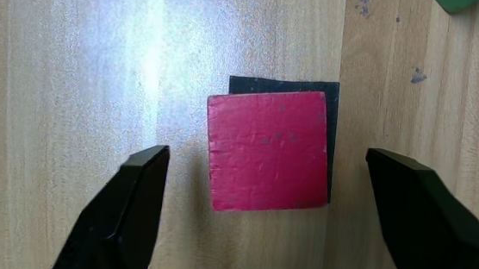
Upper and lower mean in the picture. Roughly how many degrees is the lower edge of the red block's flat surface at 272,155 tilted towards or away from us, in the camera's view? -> 8 degrees away from us
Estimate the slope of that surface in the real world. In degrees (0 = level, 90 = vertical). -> 1 degree
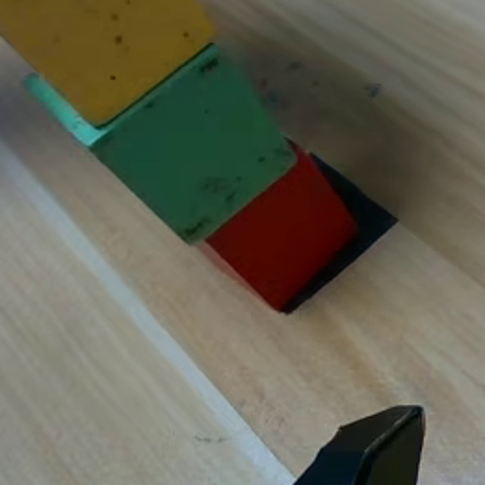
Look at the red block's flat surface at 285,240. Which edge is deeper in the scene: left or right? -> the right edge
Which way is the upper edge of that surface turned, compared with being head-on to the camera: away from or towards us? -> towards us
